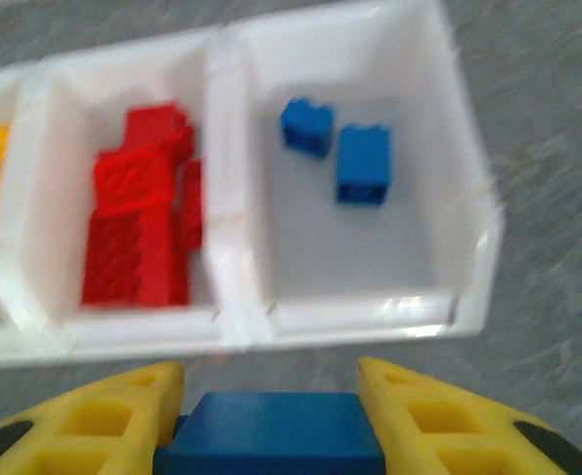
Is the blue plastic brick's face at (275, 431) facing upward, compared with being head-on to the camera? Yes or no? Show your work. Normal (right, down, forward): (-0.01, -1.00, -0.01)
Result: yes
